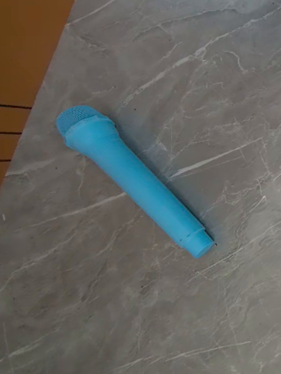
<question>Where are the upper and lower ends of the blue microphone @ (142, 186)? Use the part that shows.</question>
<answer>(67, 109) and (206, 251)</answer>
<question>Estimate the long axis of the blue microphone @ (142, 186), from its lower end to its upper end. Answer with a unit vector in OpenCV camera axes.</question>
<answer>(-0.57, -0.70, 0.42)</answer>
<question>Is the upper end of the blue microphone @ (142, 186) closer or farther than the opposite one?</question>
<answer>Farther.</answer>
